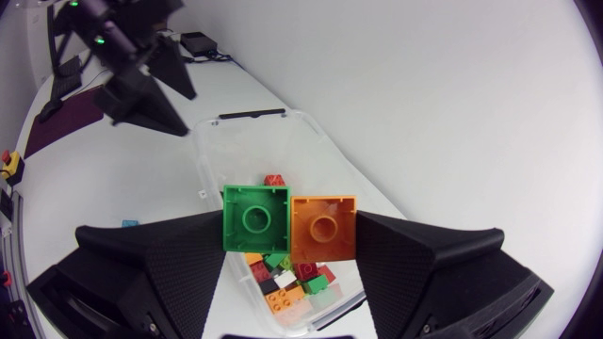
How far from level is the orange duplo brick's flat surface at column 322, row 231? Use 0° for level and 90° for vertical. 36 degrees
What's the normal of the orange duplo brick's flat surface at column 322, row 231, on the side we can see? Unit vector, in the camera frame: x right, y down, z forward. [0.01, -0.16, -0.99]
